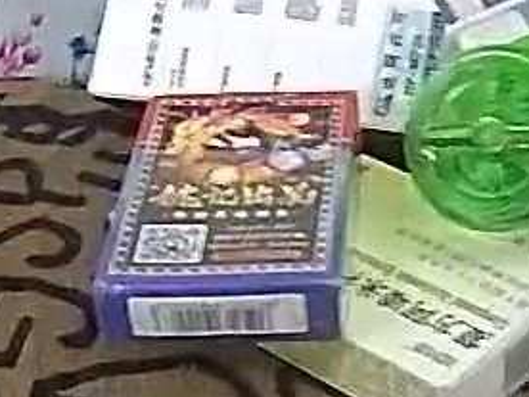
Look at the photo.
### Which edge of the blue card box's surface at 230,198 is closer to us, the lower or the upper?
lower

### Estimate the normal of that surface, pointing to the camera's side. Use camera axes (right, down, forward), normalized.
x=-0.07, y=-0.83, z=-0.55

